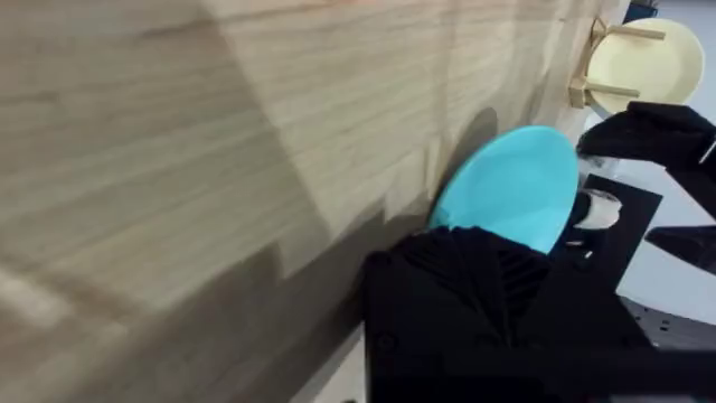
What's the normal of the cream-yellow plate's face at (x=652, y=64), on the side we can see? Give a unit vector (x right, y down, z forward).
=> x=-0.35, y=0.08, z=-0.93
